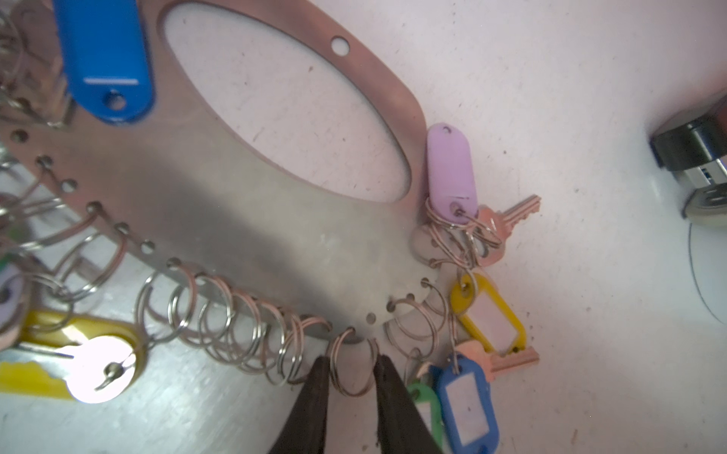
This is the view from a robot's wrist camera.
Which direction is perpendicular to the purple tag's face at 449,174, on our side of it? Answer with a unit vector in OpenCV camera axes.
[0.20, -0.19, -0.96]
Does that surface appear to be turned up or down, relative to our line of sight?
Up
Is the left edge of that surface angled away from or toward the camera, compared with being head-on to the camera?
Toward the camera
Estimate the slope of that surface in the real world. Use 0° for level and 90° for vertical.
9 deg
